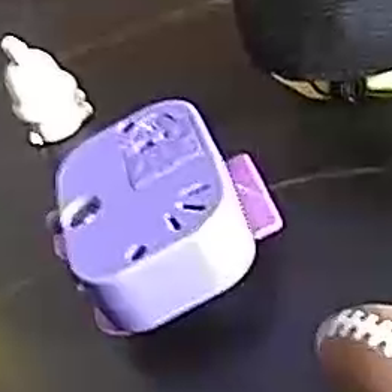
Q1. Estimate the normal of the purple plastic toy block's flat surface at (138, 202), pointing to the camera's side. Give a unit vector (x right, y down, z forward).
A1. [-0.39, -0.70, -0.60]

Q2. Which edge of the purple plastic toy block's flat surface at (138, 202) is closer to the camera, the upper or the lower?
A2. lower

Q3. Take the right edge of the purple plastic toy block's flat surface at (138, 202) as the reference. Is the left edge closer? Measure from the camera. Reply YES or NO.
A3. NO

